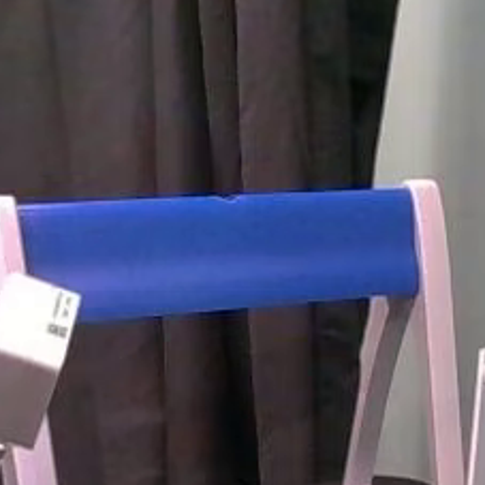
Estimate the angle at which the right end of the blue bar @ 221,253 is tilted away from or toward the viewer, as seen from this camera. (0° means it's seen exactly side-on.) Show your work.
Ends: right 418,242; left 23,265
Axis, left to right (right, down, forward): x=0.92, y=-0.05, z=0.40
Result: 23 degrees away
